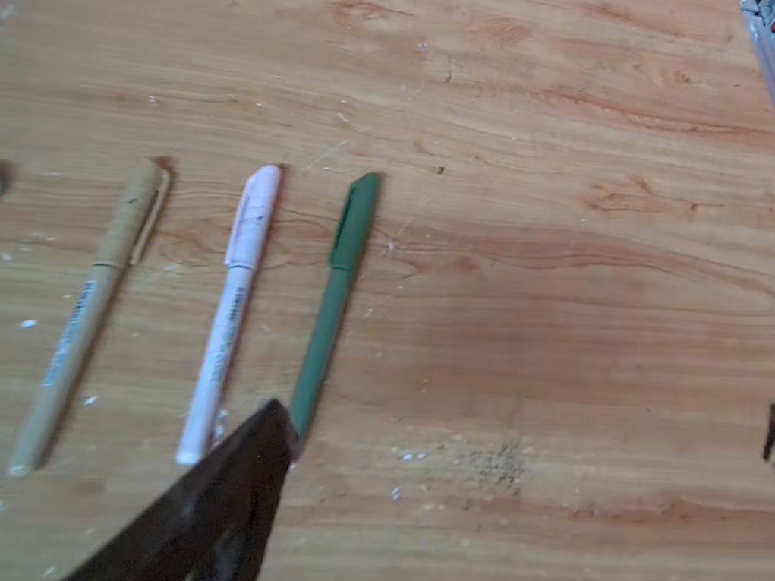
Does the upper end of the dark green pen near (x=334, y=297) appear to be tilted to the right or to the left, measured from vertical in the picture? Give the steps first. Ends: upper (x=369, y=171); lower (x=292, y=445)
Result: to the right
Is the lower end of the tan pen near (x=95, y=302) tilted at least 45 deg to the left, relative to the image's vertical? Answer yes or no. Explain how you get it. Ends: lower (x=16, y=476); upper (x=157, y=162)
Result: no
